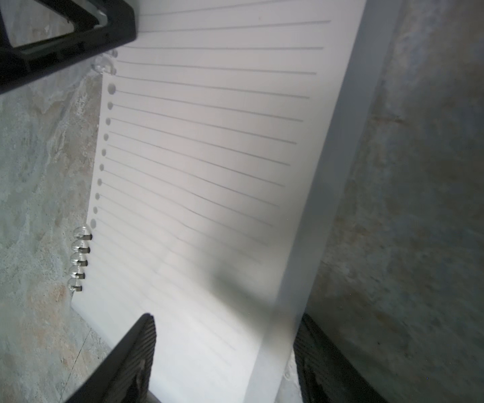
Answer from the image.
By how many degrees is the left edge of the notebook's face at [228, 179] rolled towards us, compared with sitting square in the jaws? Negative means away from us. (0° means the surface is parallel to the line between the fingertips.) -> -30
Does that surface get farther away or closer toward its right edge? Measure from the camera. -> Closer
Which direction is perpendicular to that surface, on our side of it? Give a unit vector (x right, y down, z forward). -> [-0.41, 0.07, -0.91]
